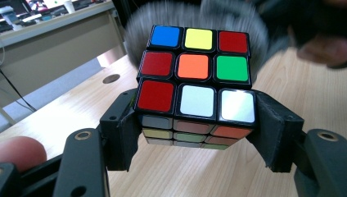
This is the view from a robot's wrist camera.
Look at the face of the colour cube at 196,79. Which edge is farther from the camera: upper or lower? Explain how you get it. Normal (right, down, forward): [-0.01, -0.37, -0.93]
Result: the upper edge
